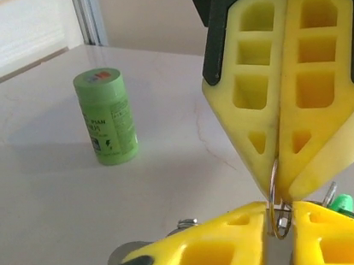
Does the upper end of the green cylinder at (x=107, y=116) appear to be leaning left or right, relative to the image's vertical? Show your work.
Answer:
Ends: upper (x=94, y=68); lower (x=121, y=163)
Result: left
